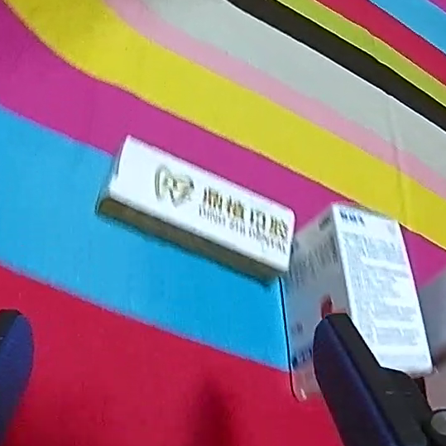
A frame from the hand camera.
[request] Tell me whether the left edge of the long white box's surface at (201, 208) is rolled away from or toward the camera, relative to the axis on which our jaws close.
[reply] Toward.
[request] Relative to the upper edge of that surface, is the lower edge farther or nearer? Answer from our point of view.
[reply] Nearer.
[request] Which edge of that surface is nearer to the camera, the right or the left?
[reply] Left.
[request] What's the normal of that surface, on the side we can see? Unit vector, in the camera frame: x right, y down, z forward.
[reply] x=0.46, y=-0.44, z=-0.77
